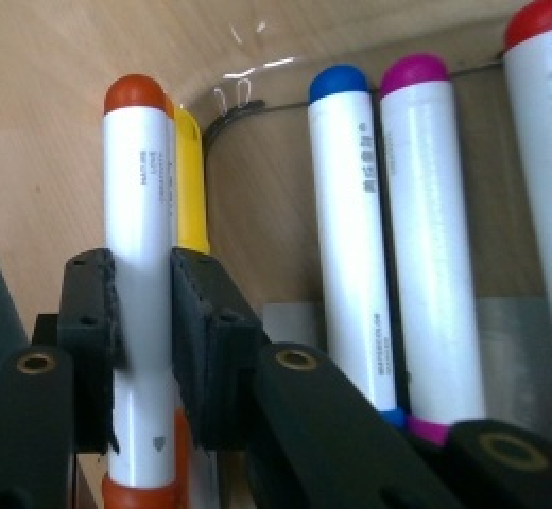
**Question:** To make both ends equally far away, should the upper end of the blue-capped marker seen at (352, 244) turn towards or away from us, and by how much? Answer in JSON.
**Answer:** {"turn": "towards", "degrees": 6}

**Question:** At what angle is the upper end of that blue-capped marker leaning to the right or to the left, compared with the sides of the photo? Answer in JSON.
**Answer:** {"direction": "left", "degrees": 6}

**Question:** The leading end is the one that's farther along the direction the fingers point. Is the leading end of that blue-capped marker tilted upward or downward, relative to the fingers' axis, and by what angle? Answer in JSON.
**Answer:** {"direction": "up", "degrees": 66}

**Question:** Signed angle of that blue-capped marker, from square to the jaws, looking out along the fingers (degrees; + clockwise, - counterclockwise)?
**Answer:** -3

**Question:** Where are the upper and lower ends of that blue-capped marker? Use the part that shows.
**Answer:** (334, 66) and (369, 425)

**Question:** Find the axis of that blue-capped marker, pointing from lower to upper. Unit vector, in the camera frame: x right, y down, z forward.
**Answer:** (-0.07, -0.99, 0.09)

